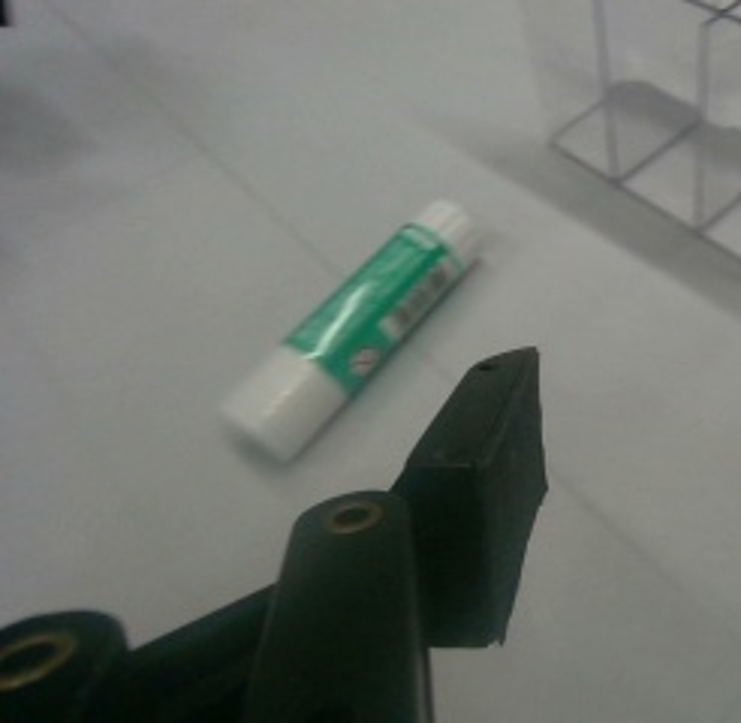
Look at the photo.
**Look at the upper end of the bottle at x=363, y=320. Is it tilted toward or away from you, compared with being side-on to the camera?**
Away.

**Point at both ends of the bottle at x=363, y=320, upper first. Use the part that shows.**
x=468, y=215 and x=248, y=437

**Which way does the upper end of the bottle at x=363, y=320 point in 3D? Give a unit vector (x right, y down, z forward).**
x=0.64, y=-0.73, z=0.22

